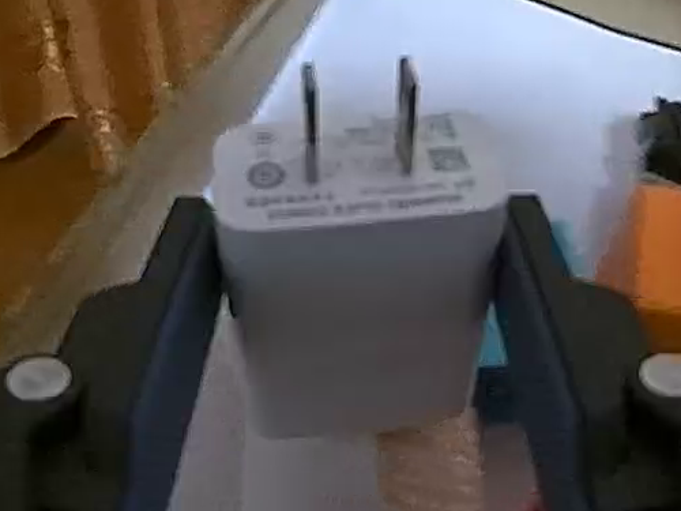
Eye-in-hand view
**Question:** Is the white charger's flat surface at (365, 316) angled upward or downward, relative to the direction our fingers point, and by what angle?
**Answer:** downward by 13°

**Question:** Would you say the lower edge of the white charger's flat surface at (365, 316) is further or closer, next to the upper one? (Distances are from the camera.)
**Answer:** further

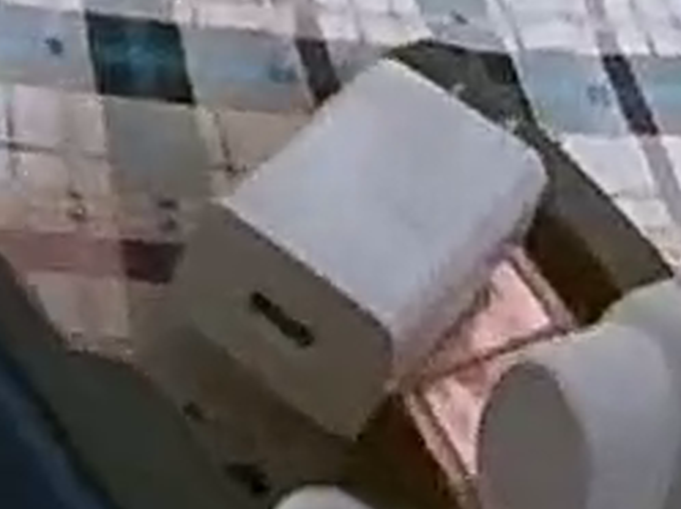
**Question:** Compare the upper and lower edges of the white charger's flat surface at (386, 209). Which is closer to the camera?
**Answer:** the lower edge

